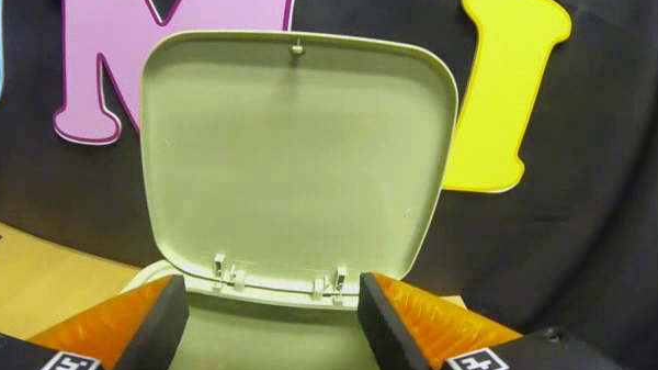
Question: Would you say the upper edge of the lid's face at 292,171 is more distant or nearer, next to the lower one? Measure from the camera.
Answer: nearer

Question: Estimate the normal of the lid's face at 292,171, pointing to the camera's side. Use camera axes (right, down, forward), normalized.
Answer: (0.01, 0.42, -0.91)

